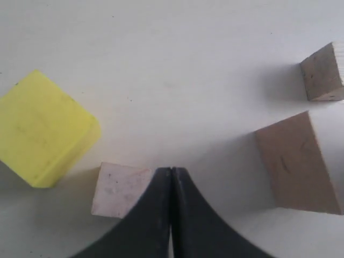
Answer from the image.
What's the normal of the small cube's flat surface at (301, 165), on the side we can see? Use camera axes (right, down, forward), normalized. x=-0.97, y=0.14, z=-0.18
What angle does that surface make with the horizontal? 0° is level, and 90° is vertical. 86°
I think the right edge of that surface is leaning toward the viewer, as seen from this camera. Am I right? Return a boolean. true
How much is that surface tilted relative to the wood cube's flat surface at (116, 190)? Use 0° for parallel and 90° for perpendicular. 85°
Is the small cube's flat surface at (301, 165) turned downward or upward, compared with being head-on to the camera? downward
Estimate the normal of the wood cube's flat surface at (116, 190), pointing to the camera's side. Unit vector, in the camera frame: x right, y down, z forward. x=0.23, y=-0.21, z=-0.95
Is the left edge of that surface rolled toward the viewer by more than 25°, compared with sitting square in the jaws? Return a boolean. false
